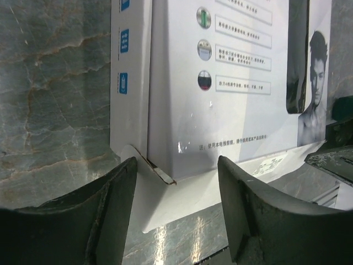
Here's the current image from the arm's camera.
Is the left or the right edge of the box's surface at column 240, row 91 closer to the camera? Left
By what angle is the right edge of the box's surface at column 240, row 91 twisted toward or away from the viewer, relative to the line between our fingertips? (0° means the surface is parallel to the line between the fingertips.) 38 deg away
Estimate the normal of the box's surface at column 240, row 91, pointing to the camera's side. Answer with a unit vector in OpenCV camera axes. [0.60, 0.06, -0.79]
